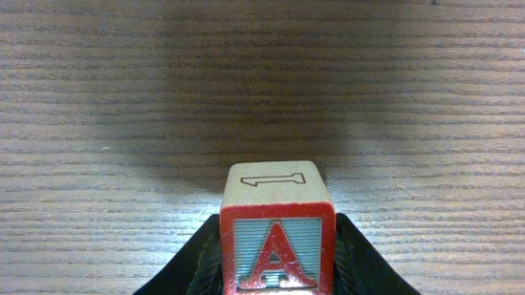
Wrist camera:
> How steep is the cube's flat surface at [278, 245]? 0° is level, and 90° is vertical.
4 deg
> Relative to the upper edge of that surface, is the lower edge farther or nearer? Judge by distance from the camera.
Farther
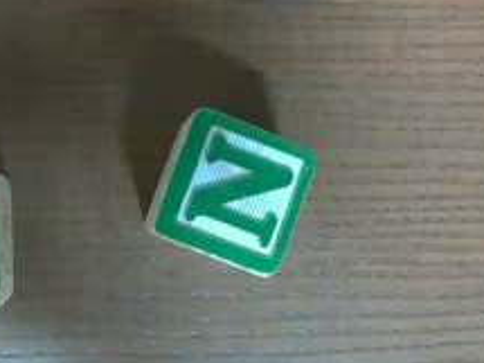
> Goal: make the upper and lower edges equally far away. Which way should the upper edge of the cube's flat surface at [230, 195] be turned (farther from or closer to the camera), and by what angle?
Turn it 1 deg closer to the camera
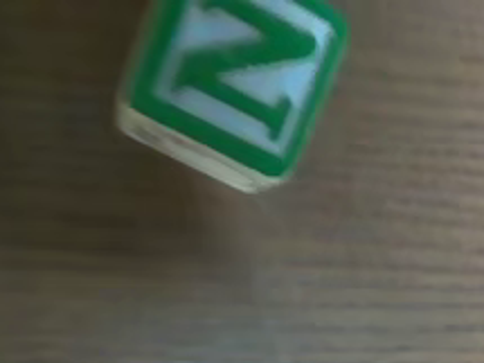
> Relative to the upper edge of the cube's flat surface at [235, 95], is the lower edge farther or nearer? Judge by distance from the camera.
Nearer
